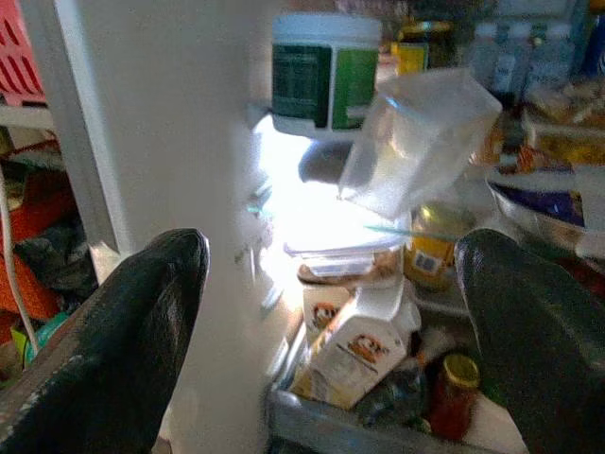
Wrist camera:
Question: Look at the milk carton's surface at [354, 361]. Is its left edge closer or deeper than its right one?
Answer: Deeper

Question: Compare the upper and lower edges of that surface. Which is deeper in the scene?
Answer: Lower

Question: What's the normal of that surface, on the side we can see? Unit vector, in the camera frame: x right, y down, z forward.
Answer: (-0.38, 0.42, -0.83)

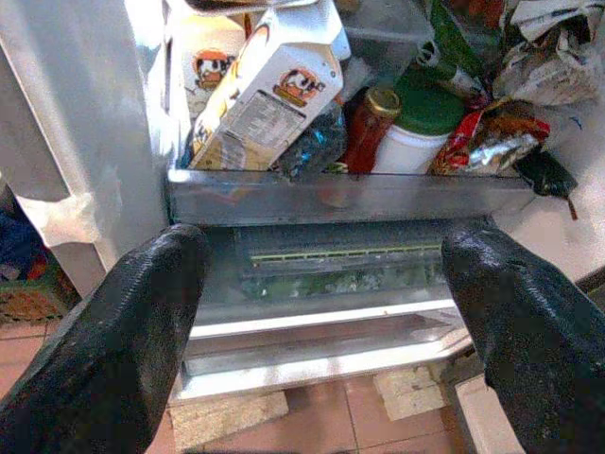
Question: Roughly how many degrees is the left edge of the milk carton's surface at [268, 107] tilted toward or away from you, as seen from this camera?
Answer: Toward by 3 deg

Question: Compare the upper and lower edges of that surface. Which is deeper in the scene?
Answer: Lower

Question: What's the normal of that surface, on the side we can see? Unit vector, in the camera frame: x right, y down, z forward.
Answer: (0.10, 0.81, -0.58)

